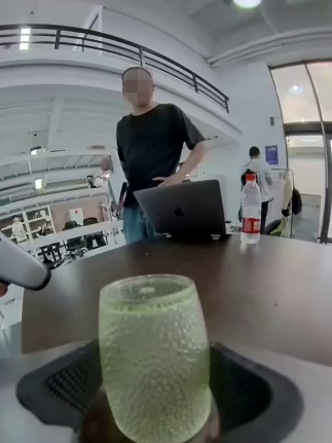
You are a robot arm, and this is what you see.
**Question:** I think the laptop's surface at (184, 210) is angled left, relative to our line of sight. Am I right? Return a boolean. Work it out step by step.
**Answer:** Normal (right, down, forward): (-0.38, 0.67, -0.64)
Result: true

